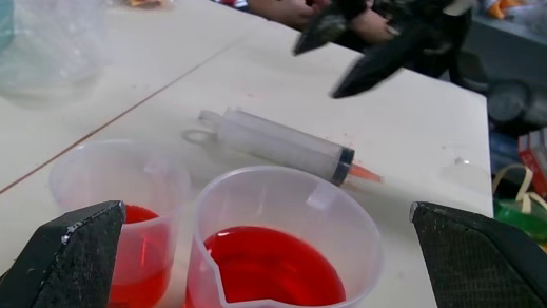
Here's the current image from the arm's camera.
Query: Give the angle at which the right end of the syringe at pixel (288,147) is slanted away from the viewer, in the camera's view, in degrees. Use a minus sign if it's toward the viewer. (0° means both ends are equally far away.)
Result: -6
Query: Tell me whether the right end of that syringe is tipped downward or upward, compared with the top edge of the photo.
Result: Down.
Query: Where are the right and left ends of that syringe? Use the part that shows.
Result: (381,179) and (199,117)
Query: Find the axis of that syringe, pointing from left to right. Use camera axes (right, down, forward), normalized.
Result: [0.93, 0.33, -0.13]
